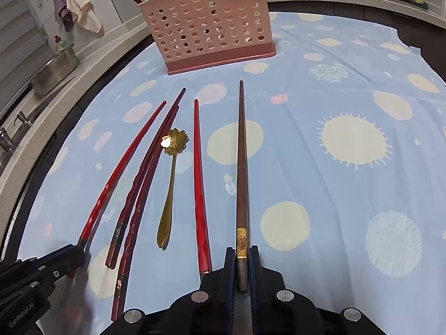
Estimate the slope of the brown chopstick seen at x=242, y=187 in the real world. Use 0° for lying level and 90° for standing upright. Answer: 3 degrees.
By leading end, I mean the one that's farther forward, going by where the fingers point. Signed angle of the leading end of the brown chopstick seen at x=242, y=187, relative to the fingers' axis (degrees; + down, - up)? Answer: -42
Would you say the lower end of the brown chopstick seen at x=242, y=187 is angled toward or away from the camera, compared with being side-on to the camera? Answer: Toward.
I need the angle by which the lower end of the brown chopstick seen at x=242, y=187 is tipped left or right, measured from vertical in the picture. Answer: 0 degrees.
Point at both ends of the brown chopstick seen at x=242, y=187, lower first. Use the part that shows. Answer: x=242, y=294 and x=241, y=80
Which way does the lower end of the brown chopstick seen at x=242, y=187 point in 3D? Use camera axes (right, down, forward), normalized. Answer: [-0.05, 0.74, -0.67]
